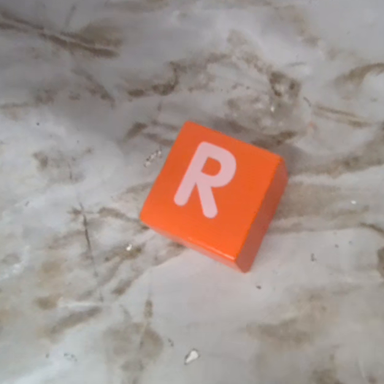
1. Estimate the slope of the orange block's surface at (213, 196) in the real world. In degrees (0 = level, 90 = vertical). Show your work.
Normal (right, down, forward): x=-0.31, y=-0.35, z=-0.88
Up: x=-0.32, y=-0.37, z=-0.87
Result: 1°
